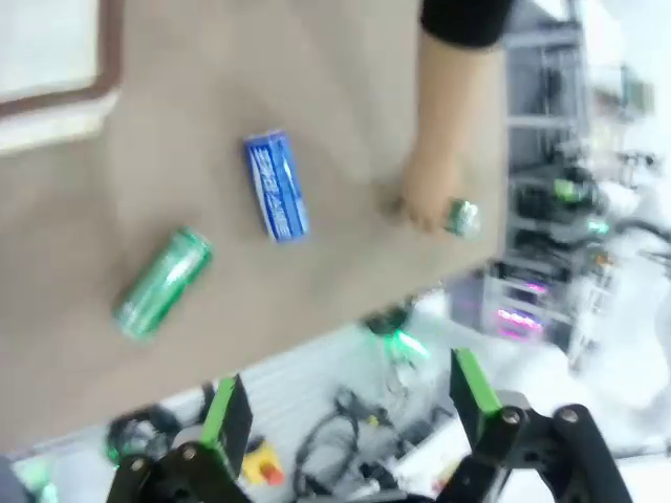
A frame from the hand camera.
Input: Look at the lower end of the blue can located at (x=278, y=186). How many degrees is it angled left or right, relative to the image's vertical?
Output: 16 degrees right
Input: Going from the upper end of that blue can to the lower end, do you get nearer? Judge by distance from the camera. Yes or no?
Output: no
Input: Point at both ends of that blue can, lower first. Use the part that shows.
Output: (x=293, y=240) and (x=263, y=132)
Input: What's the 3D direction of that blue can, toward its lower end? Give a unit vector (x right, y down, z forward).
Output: x=0.22, y=0.89, z=0.41
